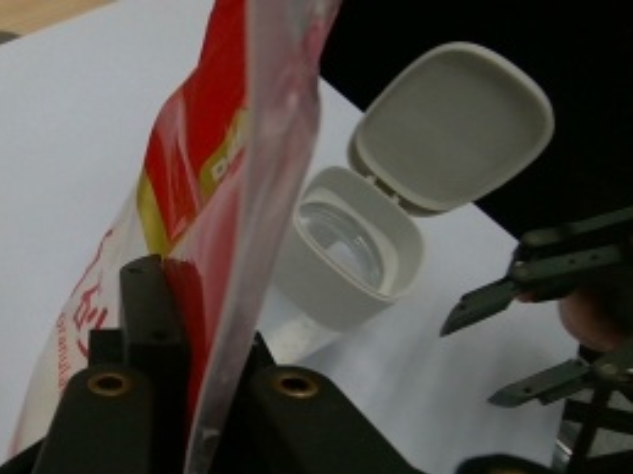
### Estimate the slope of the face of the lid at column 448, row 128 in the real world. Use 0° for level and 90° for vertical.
89°

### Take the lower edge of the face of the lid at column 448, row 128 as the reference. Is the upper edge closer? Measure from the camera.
yes

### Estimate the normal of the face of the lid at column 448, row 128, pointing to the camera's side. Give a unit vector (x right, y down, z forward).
[-0.32, 0.50, -0.81]

